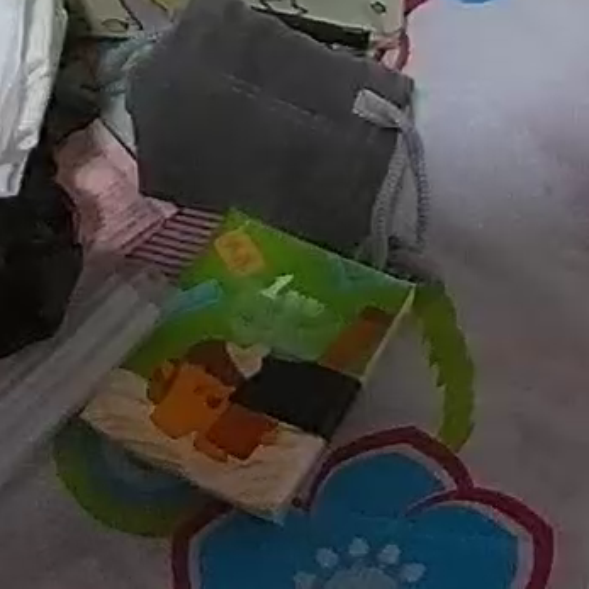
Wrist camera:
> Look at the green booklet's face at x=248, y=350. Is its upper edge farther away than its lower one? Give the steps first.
Normal (right, down, forward): [-0.04, -0.37, -0.93]
Result: yes
